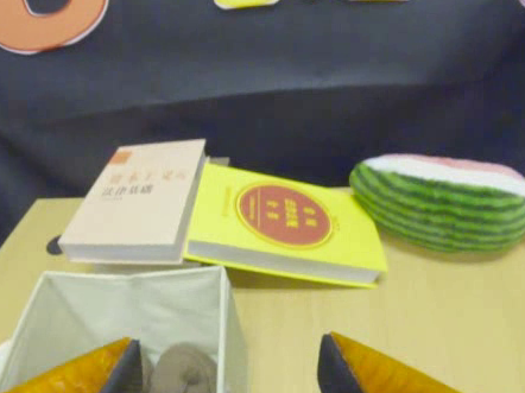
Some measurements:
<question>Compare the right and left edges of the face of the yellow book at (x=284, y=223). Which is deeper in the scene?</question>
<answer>the right edge</answer>
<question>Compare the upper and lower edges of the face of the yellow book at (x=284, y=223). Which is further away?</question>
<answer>the upper edge</answer>
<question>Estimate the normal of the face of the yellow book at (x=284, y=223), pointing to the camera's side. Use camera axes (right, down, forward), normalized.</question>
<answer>[0.29, -0.77, -0.56]</answer>
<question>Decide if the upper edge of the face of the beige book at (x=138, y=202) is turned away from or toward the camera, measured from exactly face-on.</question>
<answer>away from the camera</answer>
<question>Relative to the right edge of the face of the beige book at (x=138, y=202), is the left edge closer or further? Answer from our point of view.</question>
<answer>further</answer>
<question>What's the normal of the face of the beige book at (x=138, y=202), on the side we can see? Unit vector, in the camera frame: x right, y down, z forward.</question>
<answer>[-0.08, -0.81, -0.59]</answer>
